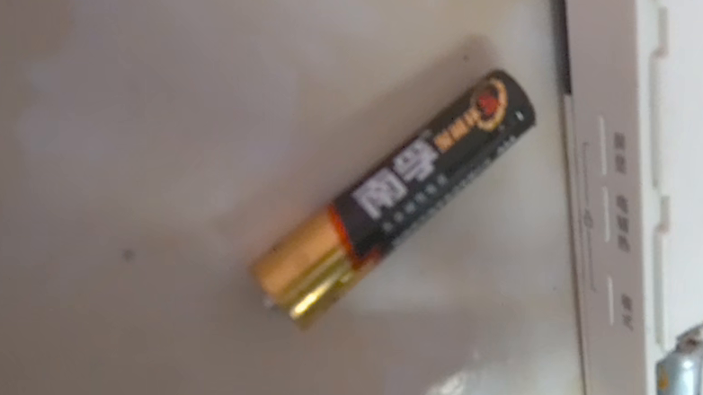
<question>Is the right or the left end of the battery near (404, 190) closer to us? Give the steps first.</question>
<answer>Ends: left (272, 307); right (521, 87)
Axis, right to left (right, down, forward): x=-0.75, y=0.65, z=-0.08
Result: The left end.</answer>
